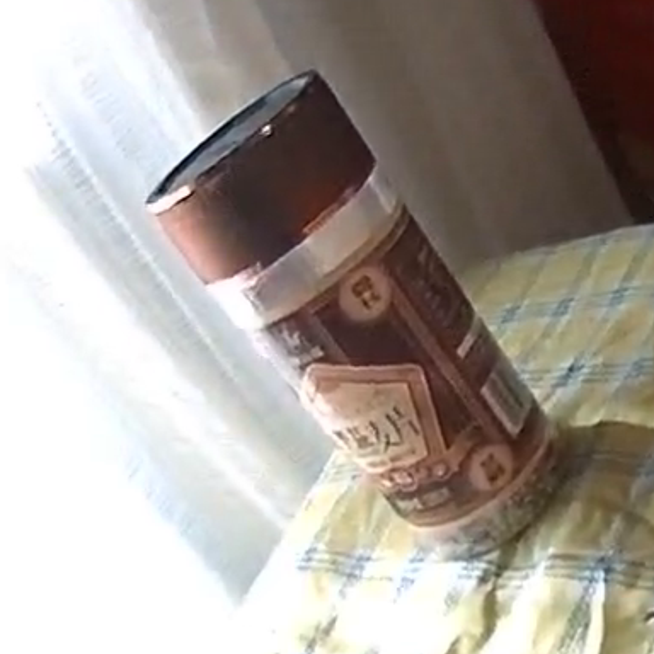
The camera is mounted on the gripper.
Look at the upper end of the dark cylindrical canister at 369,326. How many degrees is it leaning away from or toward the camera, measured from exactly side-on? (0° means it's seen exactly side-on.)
toward the camera by 21°
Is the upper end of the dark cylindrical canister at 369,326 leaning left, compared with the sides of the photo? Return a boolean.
true
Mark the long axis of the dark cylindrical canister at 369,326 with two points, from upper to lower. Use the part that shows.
221,126 and 526,524
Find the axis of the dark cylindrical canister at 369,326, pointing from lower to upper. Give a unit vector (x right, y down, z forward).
[-0.60, -0.74, -0.31]
